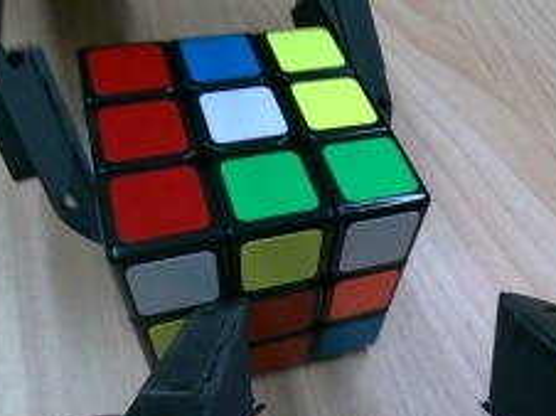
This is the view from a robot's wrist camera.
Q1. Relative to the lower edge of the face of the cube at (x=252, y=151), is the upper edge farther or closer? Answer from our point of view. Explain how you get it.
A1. Normal (right, down, forward): (0.04, -0.62, -0.78)
Result: Farther.

